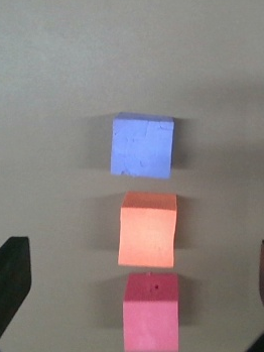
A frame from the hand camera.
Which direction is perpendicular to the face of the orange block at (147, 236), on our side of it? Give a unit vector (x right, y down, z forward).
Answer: (-0.04, 0.25, -0.97)
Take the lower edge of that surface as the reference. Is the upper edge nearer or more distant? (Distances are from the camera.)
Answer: nearer
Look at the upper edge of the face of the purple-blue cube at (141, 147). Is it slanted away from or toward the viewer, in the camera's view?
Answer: toward the viewer
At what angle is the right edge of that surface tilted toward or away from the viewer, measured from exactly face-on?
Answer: 3 degrees toward the viewer
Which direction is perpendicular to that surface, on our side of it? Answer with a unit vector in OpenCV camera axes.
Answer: (-0.07, 0.27, -0.96)
